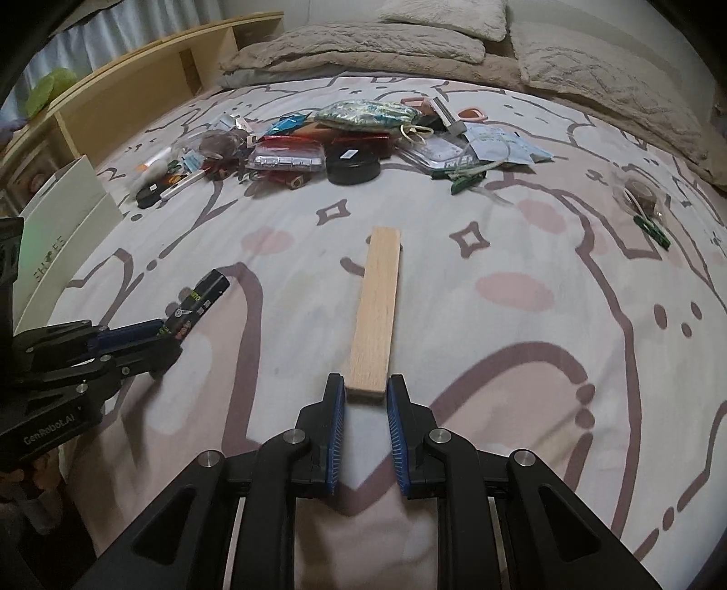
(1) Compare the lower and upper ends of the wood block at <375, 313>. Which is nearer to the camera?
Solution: Lower.
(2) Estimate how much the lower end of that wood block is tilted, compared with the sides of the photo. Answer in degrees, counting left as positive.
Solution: 6
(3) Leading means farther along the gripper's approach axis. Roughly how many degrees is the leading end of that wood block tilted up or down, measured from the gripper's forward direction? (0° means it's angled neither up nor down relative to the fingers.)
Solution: Up by 45 degrees.
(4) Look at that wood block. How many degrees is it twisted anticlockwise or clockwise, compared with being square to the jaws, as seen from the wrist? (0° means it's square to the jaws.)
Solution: Clockwise by 9 degrees.
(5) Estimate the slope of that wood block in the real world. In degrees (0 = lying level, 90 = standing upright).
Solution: 4 degrees.
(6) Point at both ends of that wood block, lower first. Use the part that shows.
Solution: <365, 399> and <384, 227>
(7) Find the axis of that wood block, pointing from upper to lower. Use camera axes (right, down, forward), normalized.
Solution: [-0.12, 0.83, -0.55]
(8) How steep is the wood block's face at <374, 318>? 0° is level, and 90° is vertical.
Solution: 5 degrees.
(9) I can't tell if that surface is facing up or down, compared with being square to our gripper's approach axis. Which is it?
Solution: Up.
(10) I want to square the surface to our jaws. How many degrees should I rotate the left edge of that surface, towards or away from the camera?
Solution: Turn it towards the camera by 3 degrees.
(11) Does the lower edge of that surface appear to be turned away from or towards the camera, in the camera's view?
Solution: Towards.
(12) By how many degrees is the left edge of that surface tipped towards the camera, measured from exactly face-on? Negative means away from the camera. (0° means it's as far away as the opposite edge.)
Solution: -1
